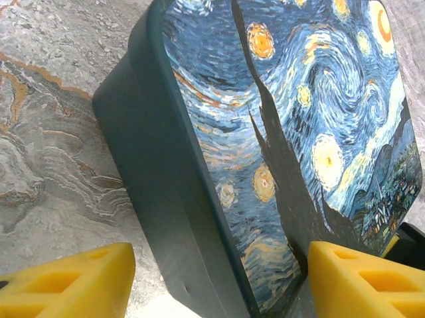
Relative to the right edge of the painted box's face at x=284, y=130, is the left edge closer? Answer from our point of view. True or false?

True

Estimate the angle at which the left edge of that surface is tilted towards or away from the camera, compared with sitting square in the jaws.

38° towards the camera

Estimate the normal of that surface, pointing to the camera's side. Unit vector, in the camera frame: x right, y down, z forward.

(0.59, -0.08, -0.80)

